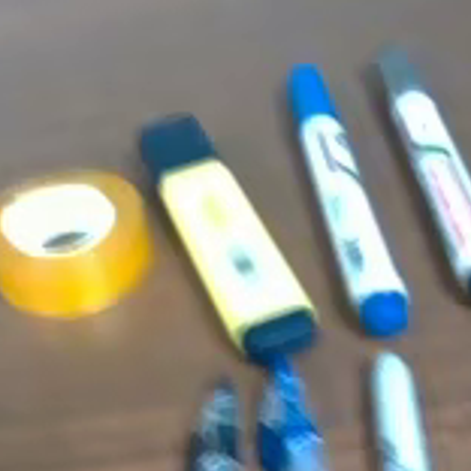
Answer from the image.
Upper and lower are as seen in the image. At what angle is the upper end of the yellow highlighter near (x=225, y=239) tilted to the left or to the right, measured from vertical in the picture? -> left by 28 deg
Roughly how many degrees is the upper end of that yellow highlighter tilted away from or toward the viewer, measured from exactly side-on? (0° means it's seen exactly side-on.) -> away by 47 deg
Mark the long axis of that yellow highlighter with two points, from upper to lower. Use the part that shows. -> (x=161, y=118) and (x=287, y=357)
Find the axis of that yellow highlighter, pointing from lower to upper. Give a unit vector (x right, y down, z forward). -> x=-0.33, y=-0.61, z=0.72
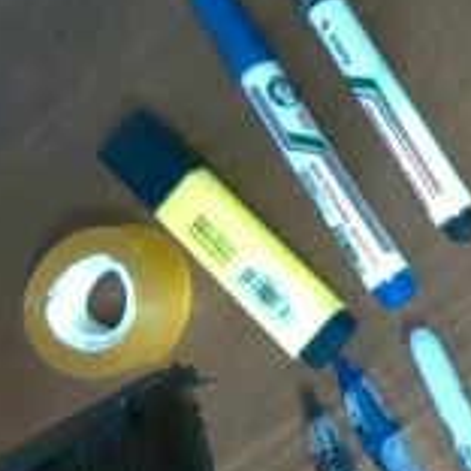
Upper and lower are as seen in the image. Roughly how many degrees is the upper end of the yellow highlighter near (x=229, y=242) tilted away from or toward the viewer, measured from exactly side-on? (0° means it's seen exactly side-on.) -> away by 20 deg
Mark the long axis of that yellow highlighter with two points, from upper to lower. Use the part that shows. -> (x=114, y=127) and (x=339, y=352)
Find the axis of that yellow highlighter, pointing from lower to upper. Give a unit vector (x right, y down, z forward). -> x=-0.64, y=-0.69, z=0.34
